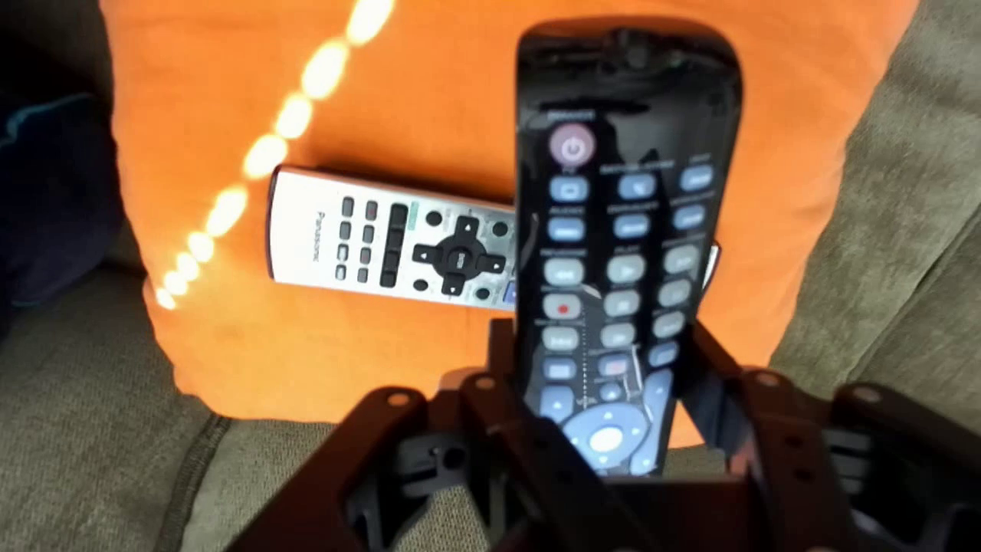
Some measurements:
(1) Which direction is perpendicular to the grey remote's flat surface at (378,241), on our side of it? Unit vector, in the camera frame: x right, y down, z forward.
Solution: x=0.07, y=0.48, z=-0.87
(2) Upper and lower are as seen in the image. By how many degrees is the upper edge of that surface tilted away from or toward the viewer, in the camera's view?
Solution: toward by 25 degrees
